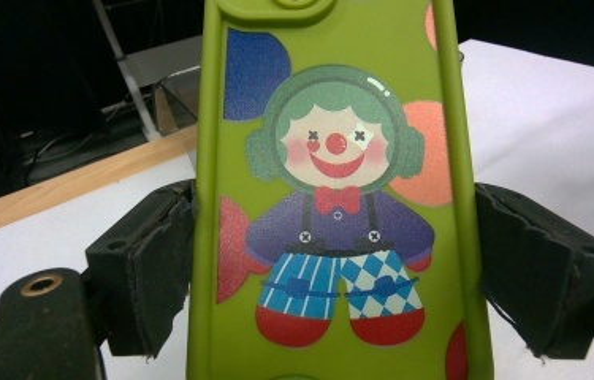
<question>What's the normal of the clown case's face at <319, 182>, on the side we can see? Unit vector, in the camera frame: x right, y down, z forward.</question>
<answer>[-0.02, -0.18, -0.98]</answer>
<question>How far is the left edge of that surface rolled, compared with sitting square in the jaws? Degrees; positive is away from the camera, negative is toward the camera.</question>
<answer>1</answer>
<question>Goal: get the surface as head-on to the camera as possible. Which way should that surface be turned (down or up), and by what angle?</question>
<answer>turn it down by 12 deg</answer>
